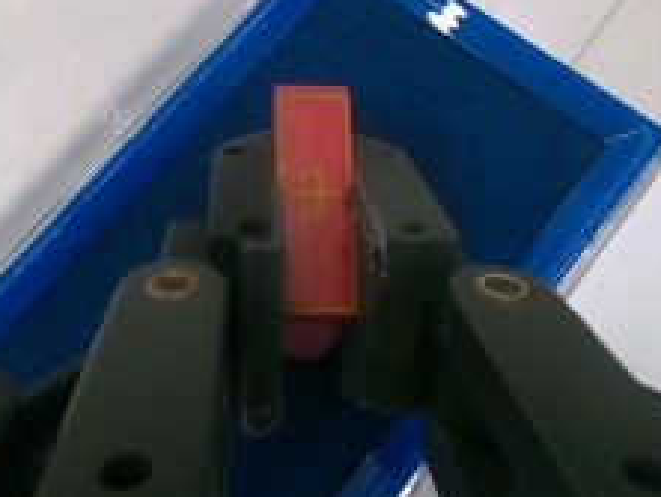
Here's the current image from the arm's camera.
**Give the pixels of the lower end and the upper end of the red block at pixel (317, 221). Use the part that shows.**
(326, 355) and (309, 86)

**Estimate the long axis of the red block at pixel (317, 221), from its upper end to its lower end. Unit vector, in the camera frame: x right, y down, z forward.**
(0.06, 0.97, -0.24)

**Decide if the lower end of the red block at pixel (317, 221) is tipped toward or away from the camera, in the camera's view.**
toward

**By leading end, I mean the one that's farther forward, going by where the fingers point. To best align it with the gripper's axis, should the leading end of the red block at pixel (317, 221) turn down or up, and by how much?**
turn it down by 59 deg

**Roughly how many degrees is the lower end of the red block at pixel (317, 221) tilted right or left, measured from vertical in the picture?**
right by 4 deg

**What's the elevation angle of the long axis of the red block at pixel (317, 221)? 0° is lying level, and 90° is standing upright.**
2 deg

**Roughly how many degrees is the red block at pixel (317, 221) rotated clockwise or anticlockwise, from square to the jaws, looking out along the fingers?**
anticlockwise by 3 deg

